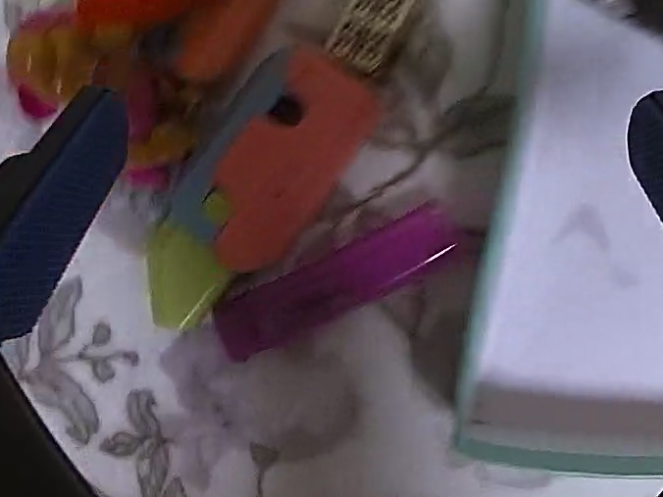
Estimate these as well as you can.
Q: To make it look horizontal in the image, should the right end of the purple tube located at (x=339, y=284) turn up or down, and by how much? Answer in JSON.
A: {"turn": "down", "degrees": 27}
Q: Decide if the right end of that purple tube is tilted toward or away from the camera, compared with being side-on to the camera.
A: Toward
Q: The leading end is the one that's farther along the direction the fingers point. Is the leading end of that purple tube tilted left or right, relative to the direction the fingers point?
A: Right
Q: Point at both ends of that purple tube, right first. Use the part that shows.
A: (x=454, y=218) and (x=220, y=340)
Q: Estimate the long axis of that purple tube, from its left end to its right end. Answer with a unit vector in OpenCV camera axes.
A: x=0.85, y=-0.49, z=-0.18
